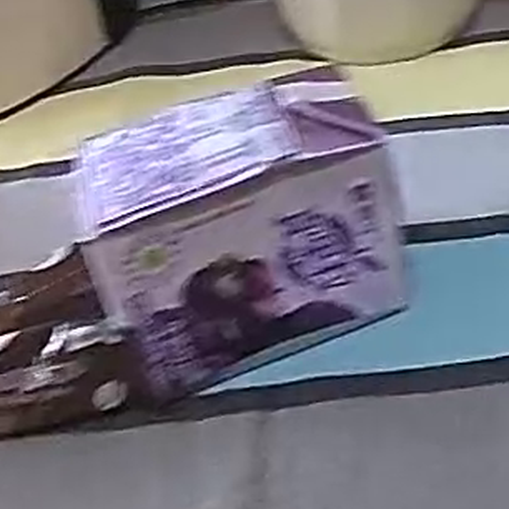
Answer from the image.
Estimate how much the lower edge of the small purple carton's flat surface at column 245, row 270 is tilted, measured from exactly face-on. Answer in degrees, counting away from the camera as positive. 36
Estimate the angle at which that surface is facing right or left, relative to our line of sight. 20° right
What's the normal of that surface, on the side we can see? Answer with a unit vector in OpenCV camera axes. (0.28, 0.55, -0.79)
